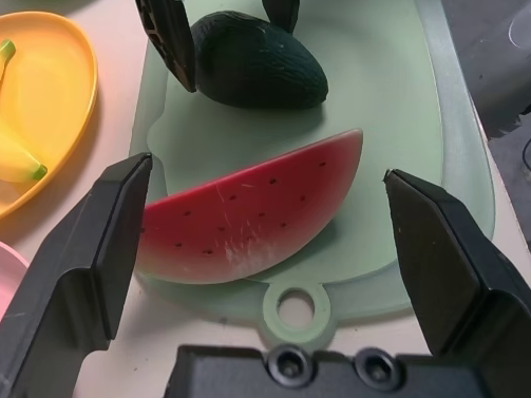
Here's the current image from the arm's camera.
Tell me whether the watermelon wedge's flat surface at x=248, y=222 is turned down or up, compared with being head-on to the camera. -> down
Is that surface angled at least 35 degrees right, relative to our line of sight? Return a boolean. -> false
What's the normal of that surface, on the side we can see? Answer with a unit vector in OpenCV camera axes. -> x=0.25, y=0.59, z=-0.77
